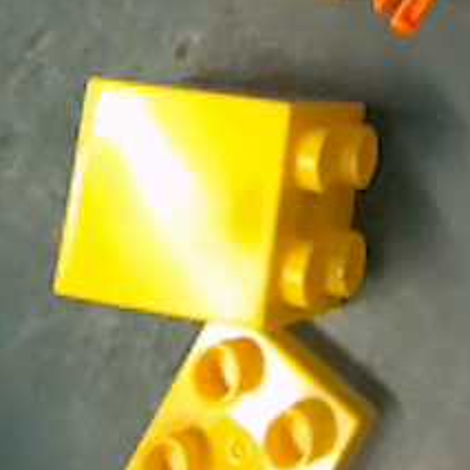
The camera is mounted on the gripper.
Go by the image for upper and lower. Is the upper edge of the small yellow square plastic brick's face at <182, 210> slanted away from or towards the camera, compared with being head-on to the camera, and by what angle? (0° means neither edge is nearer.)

4 degrees towards.

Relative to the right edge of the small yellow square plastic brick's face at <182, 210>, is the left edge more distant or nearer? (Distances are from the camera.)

More distant.

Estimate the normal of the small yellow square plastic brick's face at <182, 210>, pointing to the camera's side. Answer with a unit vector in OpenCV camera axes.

x=-0.45, y=0.08, z=-0.89

